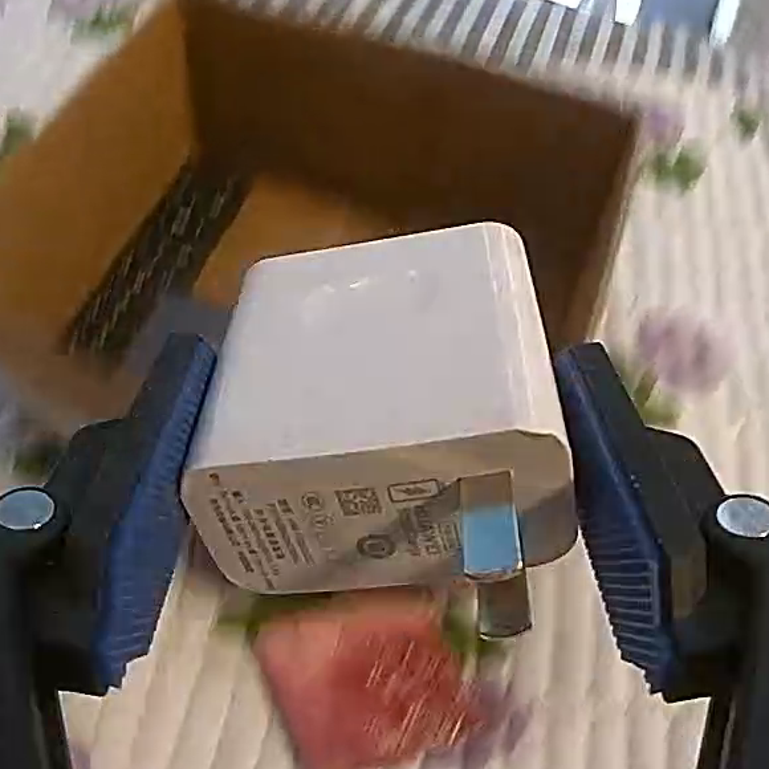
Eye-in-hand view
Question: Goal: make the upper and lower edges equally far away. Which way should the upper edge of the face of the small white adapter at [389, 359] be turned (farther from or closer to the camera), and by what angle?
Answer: turn it 52° closer to the camera

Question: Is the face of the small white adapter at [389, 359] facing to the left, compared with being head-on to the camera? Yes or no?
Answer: yes

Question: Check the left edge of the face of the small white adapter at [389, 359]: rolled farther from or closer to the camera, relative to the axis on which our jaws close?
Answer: farther from the camera

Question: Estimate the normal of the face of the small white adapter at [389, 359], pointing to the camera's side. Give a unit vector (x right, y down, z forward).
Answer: x=-0.17, y=-0.76, z=-0.63

